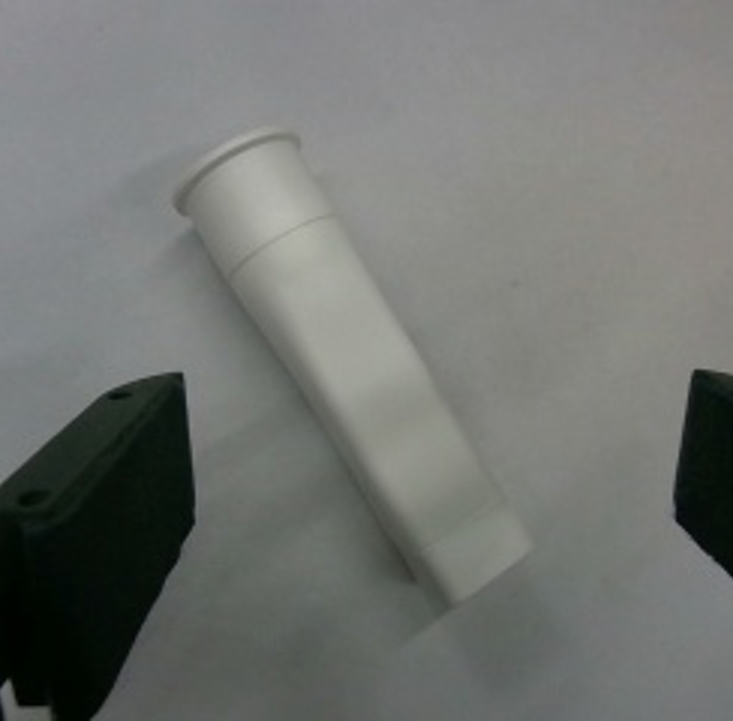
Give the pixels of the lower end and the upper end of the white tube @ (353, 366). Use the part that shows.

(486, 584) and (220, 146)

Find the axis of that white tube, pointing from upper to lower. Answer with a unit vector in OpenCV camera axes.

[0.52, 0.85, -0.03]

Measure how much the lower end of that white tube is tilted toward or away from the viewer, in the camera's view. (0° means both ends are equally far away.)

Toward the viewer by 2°.

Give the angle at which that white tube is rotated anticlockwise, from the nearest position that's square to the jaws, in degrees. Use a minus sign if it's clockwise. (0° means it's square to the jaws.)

33

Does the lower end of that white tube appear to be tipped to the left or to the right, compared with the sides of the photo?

To the right.

